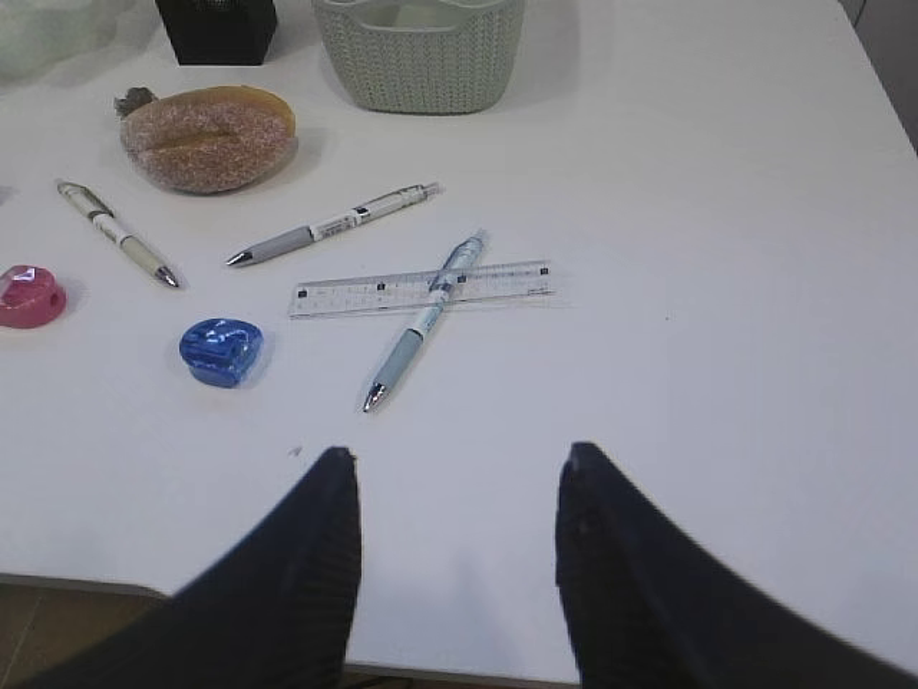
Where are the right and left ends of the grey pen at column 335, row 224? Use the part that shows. column 439, row 184 and column 227, row 266
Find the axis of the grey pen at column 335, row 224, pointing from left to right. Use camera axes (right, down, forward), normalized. [0.87, -0.41, 0.27]
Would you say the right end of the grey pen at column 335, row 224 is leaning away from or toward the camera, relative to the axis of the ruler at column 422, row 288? away
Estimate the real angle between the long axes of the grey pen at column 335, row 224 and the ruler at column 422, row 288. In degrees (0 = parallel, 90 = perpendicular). 24°
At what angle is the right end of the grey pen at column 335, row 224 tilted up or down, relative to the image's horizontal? up by 21°
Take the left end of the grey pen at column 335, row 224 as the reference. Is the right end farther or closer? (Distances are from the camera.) farther
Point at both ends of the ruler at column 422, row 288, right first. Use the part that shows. column 553, row 274 and column 287, row 303
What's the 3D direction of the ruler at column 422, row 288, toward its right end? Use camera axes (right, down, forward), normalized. [0.99, -0.11, 0.01]
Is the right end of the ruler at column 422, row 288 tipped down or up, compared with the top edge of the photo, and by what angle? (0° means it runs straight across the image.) up by 6°
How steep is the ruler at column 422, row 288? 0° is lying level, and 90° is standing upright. 1°
